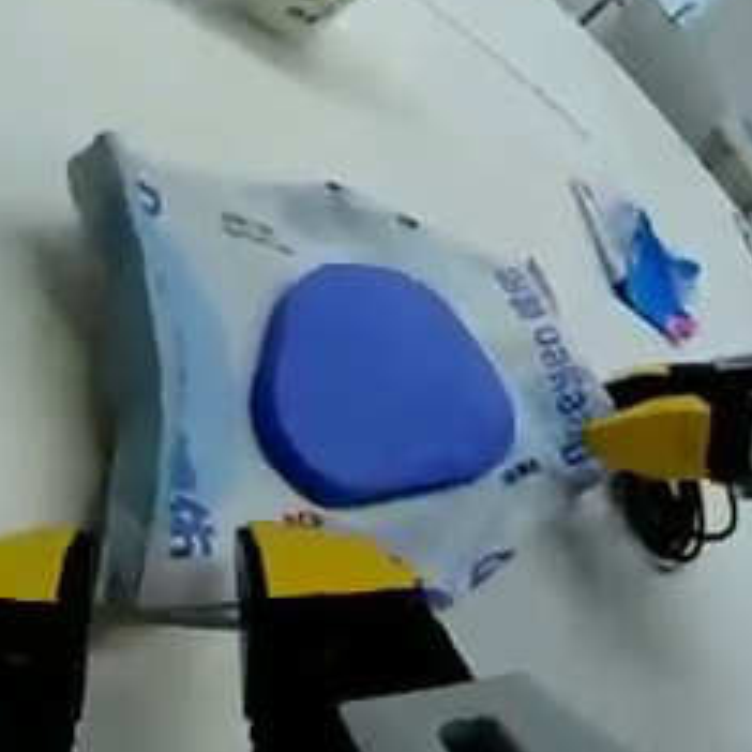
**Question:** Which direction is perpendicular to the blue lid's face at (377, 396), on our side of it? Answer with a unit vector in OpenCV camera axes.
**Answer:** x=0.66, y=-0.40, z=-0.63

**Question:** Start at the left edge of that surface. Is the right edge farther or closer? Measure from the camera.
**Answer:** farther

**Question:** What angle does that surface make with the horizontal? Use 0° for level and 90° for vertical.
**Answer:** 2 deg

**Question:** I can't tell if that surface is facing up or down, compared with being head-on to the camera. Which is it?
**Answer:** up

